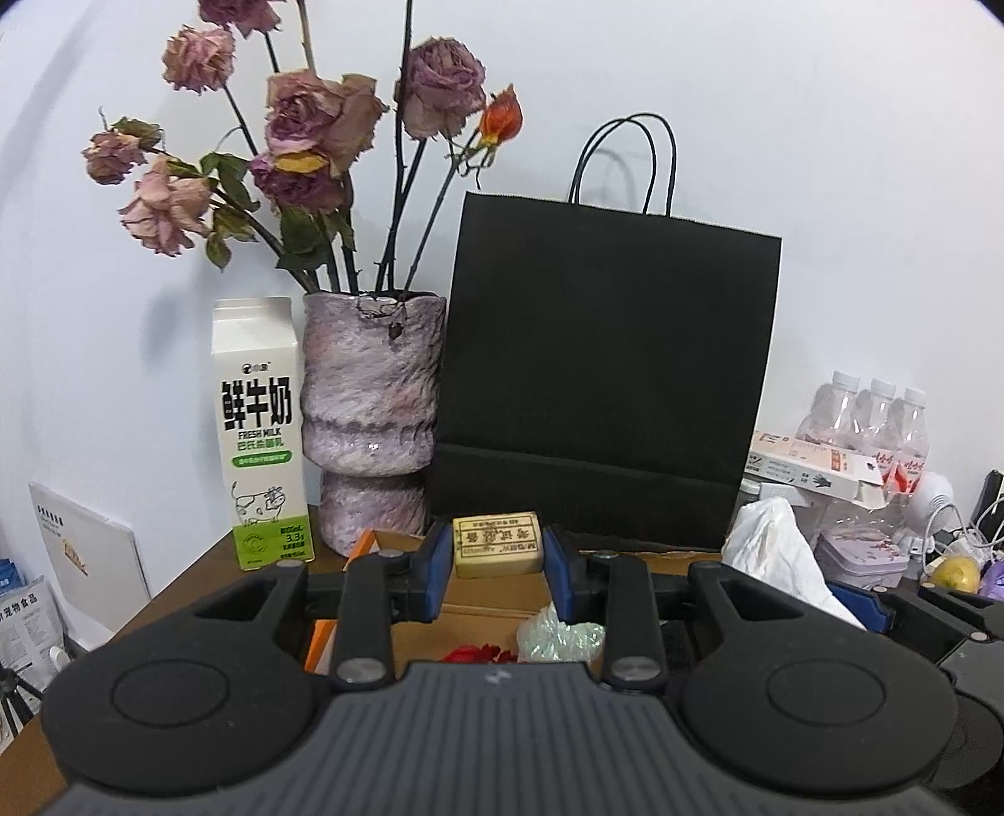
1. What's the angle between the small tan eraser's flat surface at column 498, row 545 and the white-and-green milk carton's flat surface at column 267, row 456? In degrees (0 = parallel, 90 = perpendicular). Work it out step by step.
Normal (right, down, forward): x=-0.03, y=-0.80, z=-0.59
Other normal: x=0.52, y=0.25, z=-0.82
Result: 74 deg.
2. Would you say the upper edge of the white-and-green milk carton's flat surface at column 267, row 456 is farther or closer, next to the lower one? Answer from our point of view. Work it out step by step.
Normal (right, down, forward): x=0.52, y=0.25, z=-0.82
Result: Closer.
